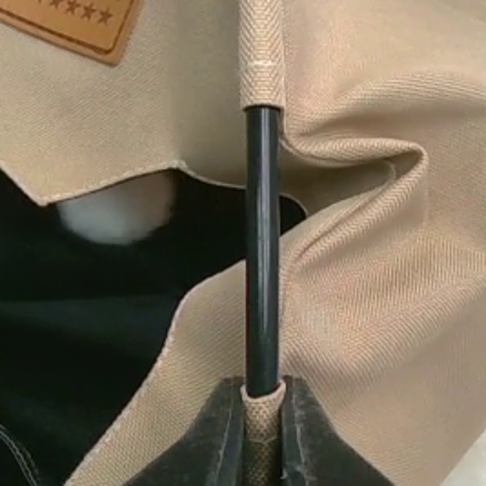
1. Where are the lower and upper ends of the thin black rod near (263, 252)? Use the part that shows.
(262, 395) and (264, 106)
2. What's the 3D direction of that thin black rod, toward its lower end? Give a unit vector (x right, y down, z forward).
x=-0.01, y=1.00, z=-0.08
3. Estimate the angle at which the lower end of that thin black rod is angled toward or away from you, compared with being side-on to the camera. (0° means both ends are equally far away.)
4° toward me
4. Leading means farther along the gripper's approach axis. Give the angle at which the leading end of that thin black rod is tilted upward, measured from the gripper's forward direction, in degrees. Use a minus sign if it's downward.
40
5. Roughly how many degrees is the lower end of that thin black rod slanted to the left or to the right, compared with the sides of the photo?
0°
